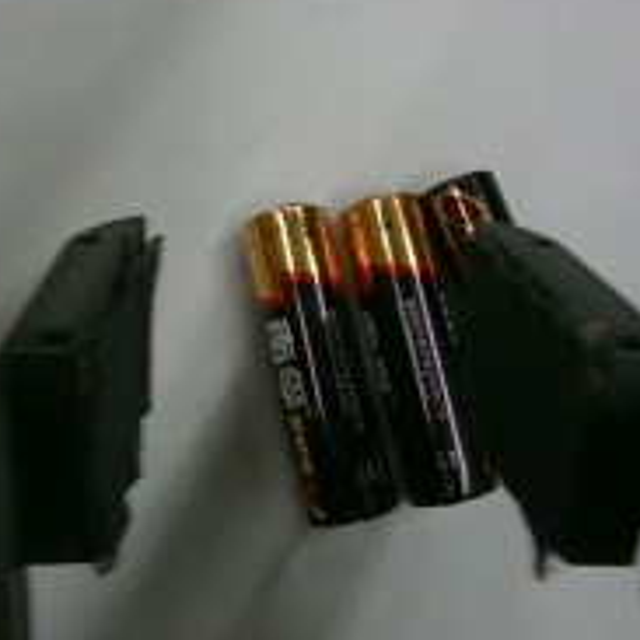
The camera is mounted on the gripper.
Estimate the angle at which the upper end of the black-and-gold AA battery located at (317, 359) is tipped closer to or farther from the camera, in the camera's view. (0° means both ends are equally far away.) Farther from the camera by 4°.
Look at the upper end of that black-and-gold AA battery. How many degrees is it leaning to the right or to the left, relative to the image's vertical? To the left by 14°.
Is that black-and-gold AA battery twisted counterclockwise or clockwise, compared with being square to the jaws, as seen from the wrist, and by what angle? Counterclockwise by 14°.
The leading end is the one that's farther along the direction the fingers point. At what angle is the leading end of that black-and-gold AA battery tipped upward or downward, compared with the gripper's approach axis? Upward by 60°.
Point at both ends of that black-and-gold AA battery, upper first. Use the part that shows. (280, 208) and (356, 520)
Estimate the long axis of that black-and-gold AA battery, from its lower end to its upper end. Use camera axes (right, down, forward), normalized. x=-0.23, y=-0.97, z=0.11
